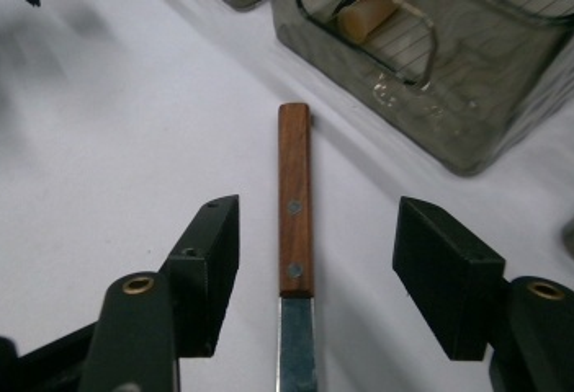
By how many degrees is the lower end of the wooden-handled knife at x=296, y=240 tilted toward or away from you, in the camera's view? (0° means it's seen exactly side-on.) toward me by 23°
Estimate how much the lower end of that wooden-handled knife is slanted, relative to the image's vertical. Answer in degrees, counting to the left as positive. -1
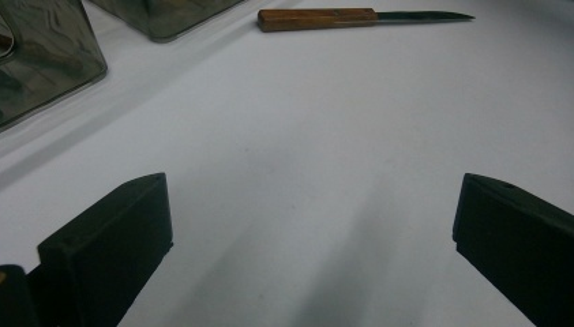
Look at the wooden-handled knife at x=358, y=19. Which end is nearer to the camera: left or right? the left end
